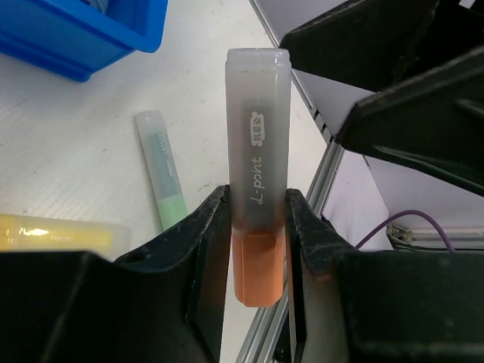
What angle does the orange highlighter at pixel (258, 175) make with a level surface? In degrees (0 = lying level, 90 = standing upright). 21°
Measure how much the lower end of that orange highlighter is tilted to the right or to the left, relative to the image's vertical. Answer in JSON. {"direction": "right", "degrees": 1}
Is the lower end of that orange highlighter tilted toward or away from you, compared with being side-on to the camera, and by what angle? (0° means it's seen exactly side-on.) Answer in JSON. {"direction": "away", "degrees": 30}
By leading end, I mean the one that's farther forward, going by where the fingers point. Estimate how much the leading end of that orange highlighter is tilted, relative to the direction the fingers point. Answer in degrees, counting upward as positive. 62
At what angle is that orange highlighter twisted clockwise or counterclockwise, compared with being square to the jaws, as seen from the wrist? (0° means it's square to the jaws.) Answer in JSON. {"direction": "none", "degrees": 0}
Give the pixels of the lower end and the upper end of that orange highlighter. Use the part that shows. (260, 306) and (256, 49)
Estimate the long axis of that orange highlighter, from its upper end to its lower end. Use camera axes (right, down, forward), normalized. (0.03, 0.89, 0.45)
